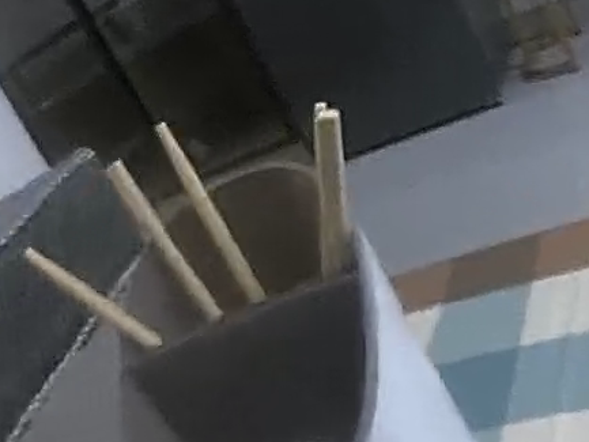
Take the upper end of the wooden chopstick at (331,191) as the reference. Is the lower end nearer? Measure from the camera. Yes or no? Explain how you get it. Ends: lower (336,278); upper (326,103)
Axis, upper to lower (right, down, forward): x=0.09, y=0.81, z=0.58
Result: No.
